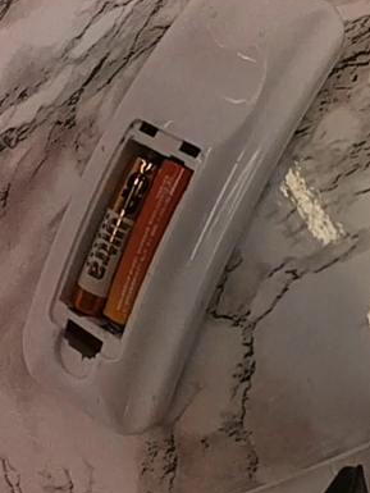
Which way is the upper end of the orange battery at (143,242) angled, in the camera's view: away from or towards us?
Towards.

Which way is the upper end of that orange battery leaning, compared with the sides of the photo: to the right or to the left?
Right.

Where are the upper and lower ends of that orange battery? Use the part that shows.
(180,165) and (112,322)

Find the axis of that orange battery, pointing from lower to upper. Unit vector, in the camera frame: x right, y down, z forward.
(0.43, -0.89, -0.13)

